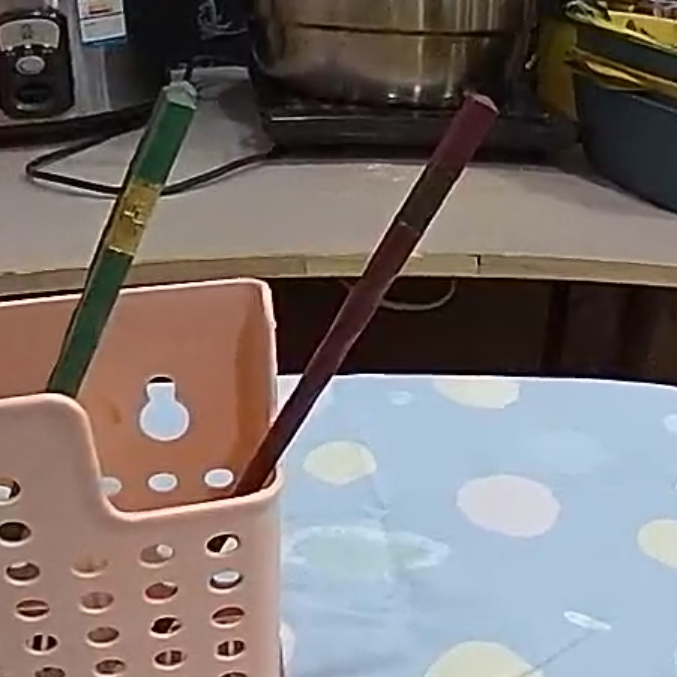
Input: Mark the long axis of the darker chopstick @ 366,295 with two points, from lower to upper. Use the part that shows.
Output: 243,495 and 487,97
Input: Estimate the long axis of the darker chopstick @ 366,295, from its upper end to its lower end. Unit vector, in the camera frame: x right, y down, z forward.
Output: [-0.50, 0.81, 0.31]
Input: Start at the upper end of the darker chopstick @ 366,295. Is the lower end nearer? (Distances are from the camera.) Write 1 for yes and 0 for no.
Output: 0
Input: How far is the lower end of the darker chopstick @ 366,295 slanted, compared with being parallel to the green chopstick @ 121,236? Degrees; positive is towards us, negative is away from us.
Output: 5
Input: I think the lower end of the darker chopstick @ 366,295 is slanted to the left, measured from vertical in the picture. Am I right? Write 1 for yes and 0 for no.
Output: 1
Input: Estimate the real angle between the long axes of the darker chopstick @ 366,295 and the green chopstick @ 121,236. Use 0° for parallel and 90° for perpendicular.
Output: 5°
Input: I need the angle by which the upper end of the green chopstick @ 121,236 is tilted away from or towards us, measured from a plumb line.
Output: towards by 6°
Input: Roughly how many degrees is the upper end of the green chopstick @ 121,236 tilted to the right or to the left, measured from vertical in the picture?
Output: right by 22°
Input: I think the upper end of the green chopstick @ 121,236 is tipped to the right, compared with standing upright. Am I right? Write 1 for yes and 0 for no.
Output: 1
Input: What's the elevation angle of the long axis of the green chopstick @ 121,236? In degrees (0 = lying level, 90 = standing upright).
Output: 63°
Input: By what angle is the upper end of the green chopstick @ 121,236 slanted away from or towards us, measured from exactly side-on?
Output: towards by 24°
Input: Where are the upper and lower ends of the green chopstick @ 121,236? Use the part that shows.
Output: 186,81 and 60,394
